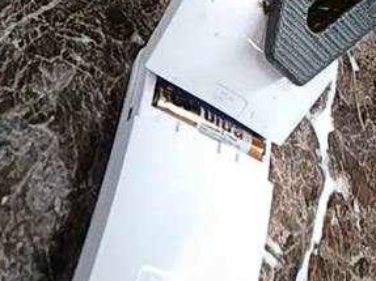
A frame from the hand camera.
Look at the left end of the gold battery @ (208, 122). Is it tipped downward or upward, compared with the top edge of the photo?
up

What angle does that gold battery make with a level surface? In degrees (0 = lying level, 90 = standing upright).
0 deg

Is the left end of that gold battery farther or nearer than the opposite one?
nearer

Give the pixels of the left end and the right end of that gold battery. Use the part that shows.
(152, 92) and (264, 154)

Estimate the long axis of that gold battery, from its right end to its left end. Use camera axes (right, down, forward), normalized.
x=-0.83, y=-0.41, z=-0.37

